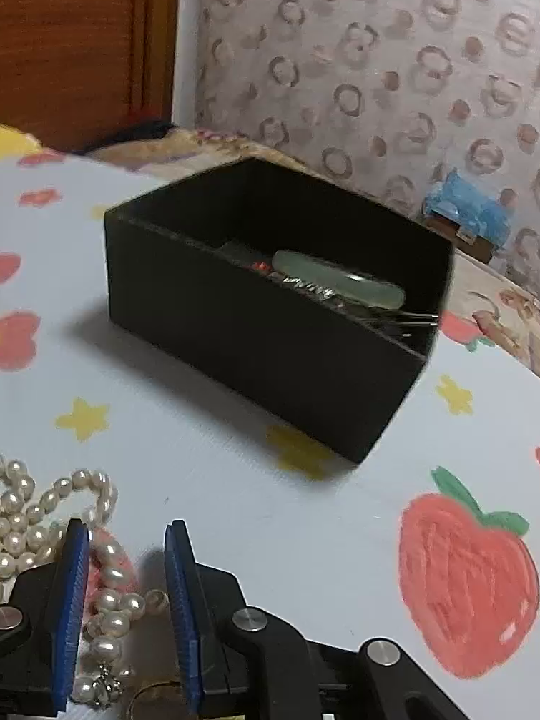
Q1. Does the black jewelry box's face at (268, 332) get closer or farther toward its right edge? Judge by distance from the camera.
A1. Closer.

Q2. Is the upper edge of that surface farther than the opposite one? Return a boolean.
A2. False

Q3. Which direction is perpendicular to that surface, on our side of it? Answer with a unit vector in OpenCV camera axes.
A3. x=-0.45, y=0.52, z=-0.72

